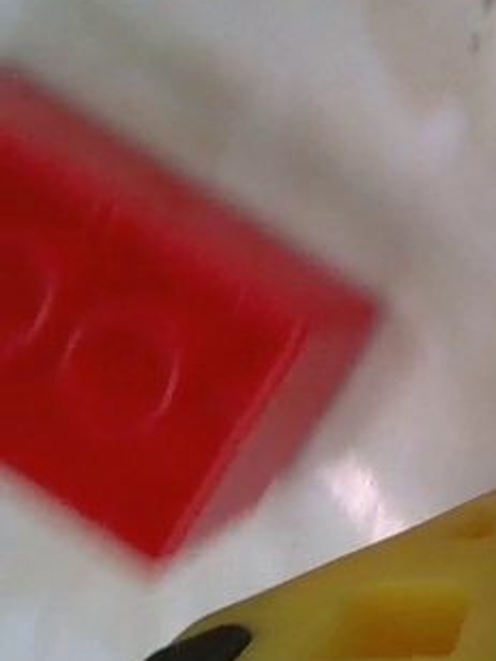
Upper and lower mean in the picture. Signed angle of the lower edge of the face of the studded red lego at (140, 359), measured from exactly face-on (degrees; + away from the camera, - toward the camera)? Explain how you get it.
Normal (right, down, forward): (-0.49, 0.06, -0.87)
Result: 6
